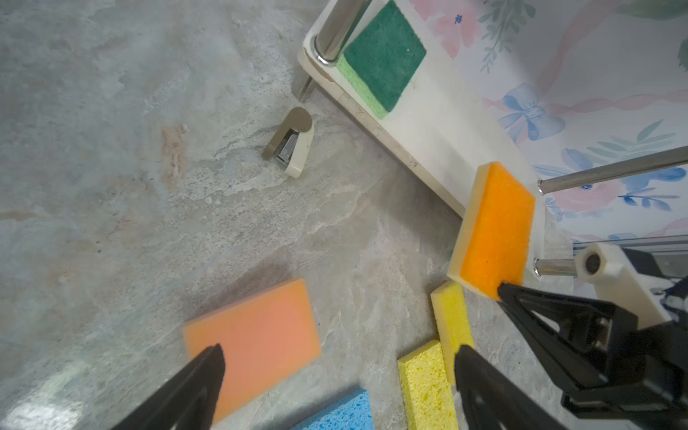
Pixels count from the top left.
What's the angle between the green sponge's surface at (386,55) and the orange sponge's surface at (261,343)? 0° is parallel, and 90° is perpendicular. 2°
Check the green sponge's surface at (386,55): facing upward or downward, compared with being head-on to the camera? upward
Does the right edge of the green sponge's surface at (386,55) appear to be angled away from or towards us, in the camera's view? away from us
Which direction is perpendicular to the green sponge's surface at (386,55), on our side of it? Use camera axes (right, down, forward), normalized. x=0.55, y=-0.16, z=-0.82
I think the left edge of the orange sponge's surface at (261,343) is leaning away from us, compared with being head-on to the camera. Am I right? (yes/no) no
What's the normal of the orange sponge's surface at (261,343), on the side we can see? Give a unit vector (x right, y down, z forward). x=0.53, y=-0.20, z=-0.82
